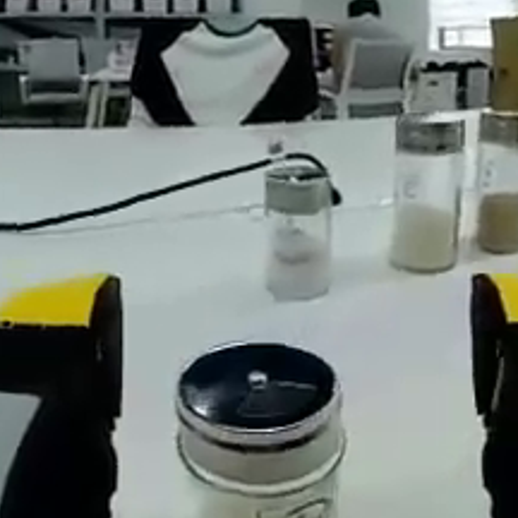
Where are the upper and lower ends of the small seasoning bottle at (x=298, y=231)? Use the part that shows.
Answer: (x=298, y=163) and (x=299, y=298)
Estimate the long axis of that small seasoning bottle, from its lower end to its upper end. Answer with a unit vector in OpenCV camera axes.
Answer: (-0.02, -0.94, -0.35)
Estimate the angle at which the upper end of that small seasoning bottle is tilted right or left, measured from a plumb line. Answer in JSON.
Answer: {"direction": "left", "degrees": 1}
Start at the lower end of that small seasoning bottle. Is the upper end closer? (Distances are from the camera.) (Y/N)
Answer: Y
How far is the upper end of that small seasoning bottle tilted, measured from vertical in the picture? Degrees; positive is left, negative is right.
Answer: 1
